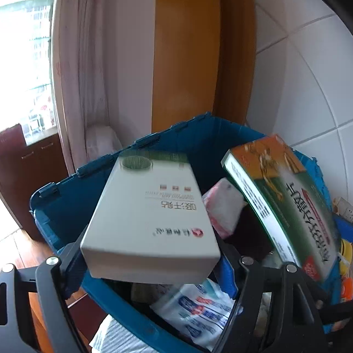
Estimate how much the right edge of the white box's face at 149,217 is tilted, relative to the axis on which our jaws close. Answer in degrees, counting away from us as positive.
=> 3
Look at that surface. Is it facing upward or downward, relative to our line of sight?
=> Up.
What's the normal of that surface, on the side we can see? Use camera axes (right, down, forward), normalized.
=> (0.16, -0.85, -0.51)
